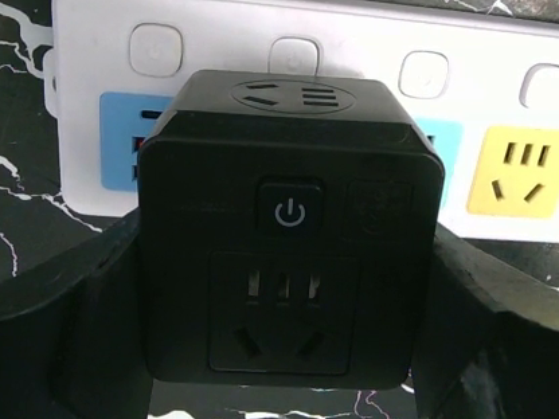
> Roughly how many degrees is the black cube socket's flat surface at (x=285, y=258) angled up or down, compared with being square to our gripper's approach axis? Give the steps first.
Normal (right, down, forward): x=0.00, y=0.46, z=-0.89
Fingers: x=0.02, y=-0.83, z=0.55
Result: Up by 29°.
